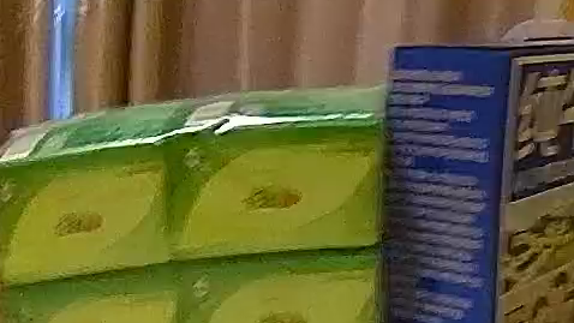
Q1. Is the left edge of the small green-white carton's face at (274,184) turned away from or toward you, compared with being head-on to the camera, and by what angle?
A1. Away by 10°.

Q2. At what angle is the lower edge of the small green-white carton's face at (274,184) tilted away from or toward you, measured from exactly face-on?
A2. Away by 14°.

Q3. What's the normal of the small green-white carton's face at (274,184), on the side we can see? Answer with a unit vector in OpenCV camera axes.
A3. (-0.15, 0.22, -0.96)

